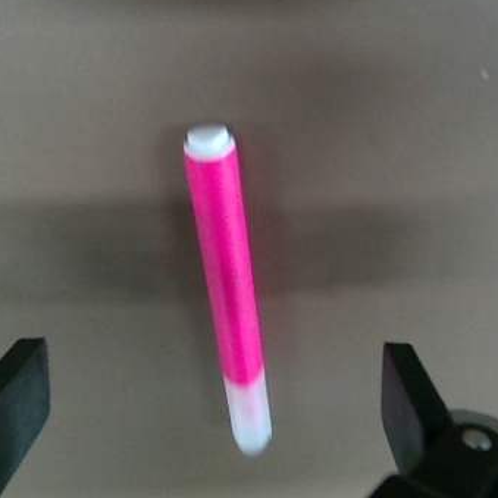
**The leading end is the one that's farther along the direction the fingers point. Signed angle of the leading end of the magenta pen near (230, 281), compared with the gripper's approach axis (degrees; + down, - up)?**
72

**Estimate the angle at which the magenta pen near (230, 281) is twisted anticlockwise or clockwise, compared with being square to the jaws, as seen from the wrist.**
Anticlockwise by 4°.

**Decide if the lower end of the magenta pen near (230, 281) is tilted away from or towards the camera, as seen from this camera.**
Away.

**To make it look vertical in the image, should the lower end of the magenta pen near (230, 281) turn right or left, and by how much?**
Turn it left by 7°.

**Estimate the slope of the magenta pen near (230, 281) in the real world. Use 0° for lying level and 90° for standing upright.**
1°.

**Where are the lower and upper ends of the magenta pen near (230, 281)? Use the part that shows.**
(253, 455) and (210, 125)

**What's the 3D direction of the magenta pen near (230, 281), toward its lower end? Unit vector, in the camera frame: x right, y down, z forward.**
(0.09, 0.82, 0.57)

